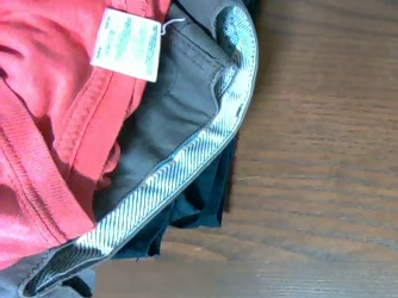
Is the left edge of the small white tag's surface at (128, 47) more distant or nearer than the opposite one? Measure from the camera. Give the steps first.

Normal (right, down, forward): x=-0.32, y=-0.02, z=-0.95
Result: More distant.

